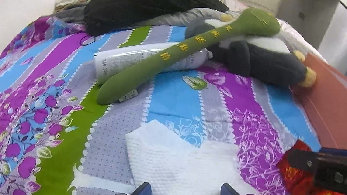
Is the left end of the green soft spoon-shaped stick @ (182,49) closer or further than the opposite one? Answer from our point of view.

Closer.

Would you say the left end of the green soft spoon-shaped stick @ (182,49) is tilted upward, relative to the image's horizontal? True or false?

False.

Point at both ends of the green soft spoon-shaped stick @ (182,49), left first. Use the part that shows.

(96,101) and (276,16)

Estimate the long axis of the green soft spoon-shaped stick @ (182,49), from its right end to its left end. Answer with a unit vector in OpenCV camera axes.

x=-0.80, y=0.52, z=-0.30

